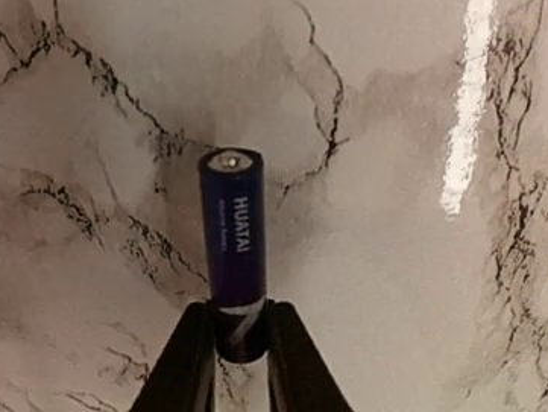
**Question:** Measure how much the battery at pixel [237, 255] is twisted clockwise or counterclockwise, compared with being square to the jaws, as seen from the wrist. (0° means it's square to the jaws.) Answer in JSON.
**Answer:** {"direction": "CCW", "degrees": 3}

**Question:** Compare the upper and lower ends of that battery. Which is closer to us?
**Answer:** Upper.

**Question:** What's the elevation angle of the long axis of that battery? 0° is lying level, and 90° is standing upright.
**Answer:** 13 degrees.

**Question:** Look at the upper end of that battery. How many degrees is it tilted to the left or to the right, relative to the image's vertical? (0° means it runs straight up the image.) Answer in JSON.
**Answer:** {"direction": "left", "degrees": 4}

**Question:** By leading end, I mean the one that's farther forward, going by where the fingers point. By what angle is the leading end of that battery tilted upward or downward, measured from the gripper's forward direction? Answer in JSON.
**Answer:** {"direction": "up", "degrees": 69}

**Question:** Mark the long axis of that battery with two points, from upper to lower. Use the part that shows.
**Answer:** [229, 147] and [246, 362]

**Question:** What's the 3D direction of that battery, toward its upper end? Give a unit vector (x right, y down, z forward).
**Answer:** (-0.06, -0.94, -0.33)

